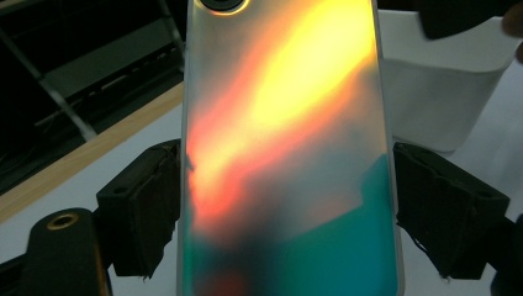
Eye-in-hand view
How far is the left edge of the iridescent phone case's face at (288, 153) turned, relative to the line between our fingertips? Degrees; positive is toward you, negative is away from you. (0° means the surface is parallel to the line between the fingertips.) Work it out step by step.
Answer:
Normal (right, down, forward): [0.00, -0.10, -0.99]
Line between the fingertips: [1.00, 0.00, 0.00]
Result: 0
